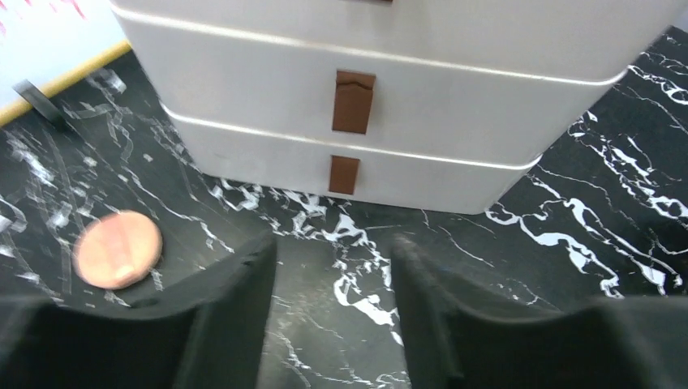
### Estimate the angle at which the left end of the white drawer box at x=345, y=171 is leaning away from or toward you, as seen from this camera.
2 deg toward me

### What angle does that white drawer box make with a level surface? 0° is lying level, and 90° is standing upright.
1 deg

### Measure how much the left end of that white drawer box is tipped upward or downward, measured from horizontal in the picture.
9 deg upward

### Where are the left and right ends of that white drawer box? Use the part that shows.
x=161, y=144 and x=530, y=200

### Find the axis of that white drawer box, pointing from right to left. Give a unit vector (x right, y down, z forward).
(-0.99, -0.15, -0.04)

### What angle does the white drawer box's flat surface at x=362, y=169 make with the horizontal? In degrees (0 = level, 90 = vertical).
90 deg

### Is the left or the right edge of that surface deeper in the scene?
the left edge

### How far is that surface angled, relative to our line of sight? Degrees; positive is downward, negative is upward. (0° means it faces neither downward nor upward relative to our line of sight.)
58

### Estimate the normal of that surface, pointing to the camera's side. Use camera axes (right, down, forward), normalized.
(-0.11, 0.88, -0.47)

